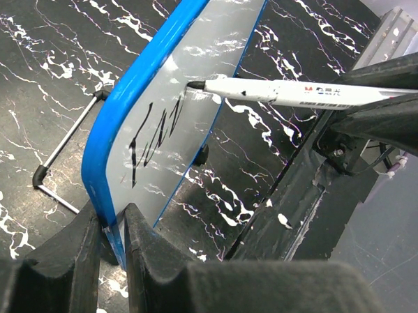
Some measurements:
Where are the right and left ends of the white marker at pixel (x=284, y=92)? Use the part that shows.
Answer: (x=413, y=102) and (x=187, y=84)
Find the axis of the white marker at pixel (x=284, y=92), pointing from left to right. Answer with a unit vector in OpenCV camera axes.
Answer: x=0.96, y=0.09, z=0.26
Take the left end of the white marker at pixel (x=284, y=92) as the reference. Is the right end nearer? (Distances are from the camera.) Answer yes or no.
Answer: no
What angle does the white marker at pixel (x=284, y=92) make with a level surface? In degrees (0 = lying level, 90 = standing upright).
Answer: 13°
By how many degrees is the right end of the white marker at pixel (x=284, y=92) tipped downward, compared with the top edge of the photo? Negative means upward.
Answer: 5
